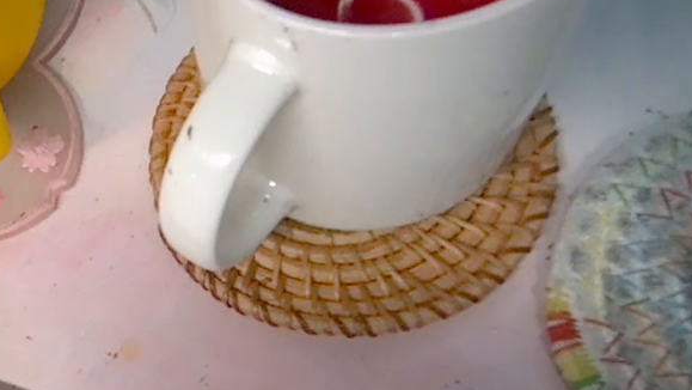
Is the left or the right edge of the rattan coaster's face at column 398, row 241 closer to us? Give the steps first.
Normal (right, down, forward): (0.11, -0.47, -0.87)
Result: left
